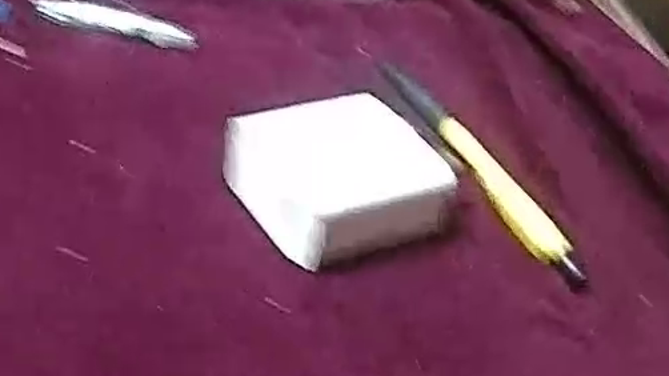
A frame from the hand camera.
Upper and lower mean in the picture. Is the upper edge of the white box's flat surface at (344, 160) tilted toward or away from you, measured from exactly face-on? Away.
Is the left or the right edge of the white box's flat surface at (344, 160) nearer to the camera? Left.
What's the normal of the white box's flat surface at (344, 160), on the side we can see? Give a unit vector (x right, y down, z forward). [0.20, -0.75, -0.63]
